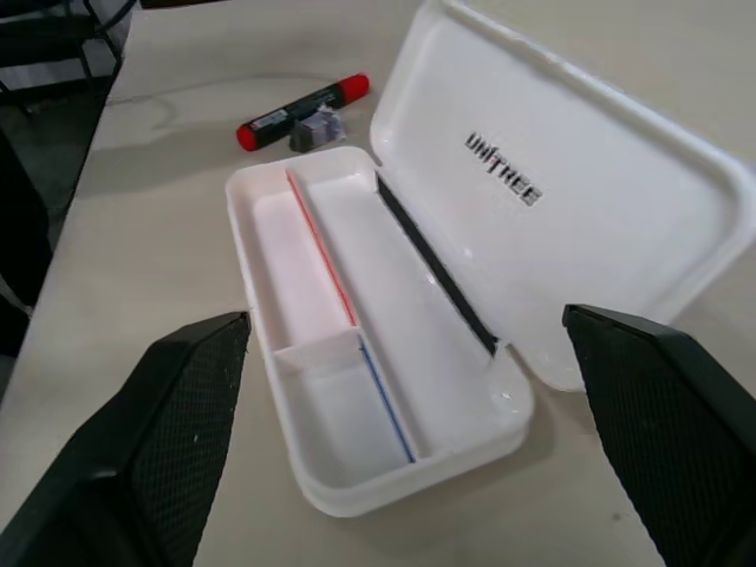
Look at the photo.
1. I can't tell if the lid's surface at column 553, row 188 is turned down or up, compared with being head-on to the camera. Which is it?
up
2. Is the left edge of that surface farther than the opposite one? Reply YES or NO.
YES
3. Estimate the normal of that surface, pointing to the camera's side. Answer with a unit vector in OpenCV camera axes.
[-0.85, -0.08, -0.53]
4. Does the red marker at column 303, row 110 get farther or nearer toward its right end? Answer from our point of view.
farther
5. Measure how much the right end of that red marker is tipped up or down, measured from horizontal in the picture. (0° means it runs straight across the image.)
26 deg up
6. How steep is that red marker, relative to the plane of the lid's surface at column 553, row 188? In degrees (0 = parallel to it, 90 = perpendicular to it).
52 deg
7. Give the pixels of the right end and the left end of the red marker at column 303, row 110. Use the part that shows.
column 367, row 78 and column 239, row 142
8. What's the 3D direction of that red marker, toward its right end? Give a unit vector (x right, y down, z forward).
[0.67, -0.55, 0.49]
